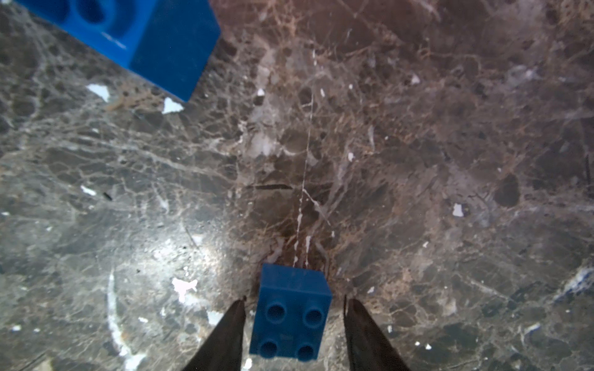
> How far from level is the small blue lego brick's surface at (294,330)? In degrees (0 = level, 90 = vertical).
6°
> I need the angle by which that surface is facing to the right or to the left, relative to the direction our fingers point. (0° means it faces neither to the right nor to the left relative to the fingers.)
right by 6°
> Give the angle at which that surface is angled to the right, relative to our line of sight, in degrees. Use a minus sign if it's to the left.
7
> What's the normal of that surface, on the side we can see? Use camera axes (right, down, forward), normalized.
(0.11, 0.05, -0.99)
